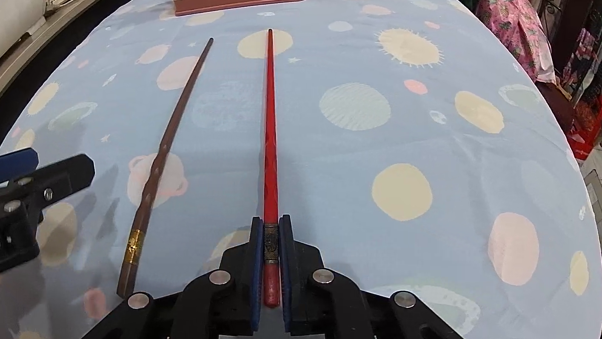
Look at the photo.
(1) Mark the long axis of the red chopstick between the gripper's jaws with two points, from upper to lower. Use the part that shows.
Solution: (270, 29) and (271, 307)
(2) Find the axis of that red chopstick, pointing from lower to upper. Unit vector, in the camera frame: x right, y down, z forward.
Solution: x=-0.07, y=-0.80, z=0.59
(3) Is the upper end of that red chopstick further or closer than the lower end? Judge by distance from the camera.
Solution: further
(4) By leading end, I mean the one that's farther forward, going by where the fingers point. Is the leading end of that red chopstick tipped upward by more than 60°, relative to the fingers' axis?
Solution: no
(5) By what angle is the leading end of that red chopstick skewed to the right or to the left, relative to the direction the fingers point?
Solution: 1° to the left
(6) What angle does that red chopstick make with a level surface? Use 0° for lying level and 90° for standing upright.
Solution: 3°
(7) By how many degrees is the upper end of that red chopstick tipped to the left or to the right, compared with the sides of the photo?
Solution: 0°
